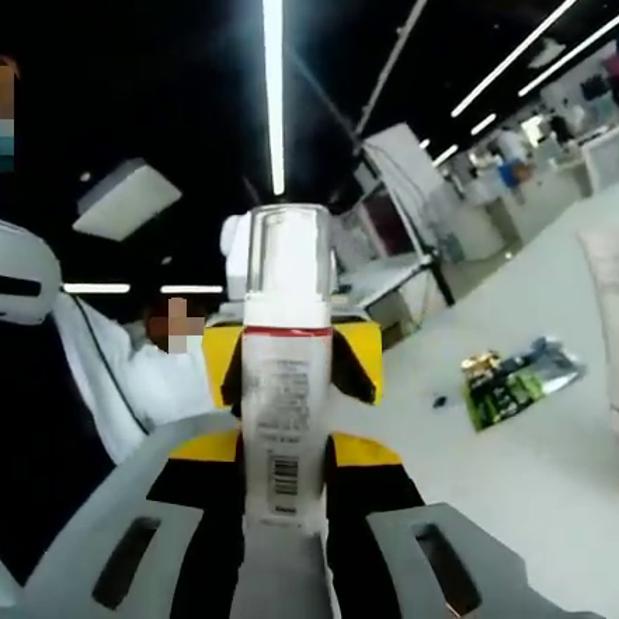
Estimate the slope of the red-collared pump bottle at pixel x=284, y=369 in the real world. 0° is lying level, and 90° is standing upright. 58 deg.
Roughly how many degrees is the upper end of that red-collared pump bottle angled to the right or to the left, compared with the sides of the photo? Right by 1 deg.
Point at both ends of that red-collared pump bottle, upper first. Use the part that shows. x=287, y=204 and x=282, y=532
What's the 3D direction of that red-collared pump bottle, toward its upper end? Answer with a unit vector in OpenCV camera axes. [0.01, -1.00, 0.04]
